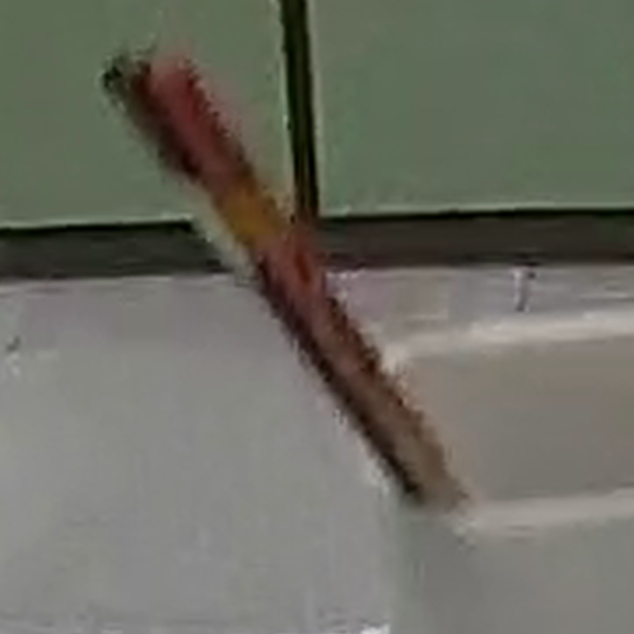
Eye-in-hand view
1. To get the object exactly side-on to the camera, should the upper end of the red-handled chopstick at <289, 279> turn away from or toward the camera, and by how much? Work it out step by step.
Ends: upper <132, 50>; lower <448, 508>
Axis, lower to upper (right, down, forward): (-0.44, -0.63, -0.64)
Result: Turn it 39° away from the camera
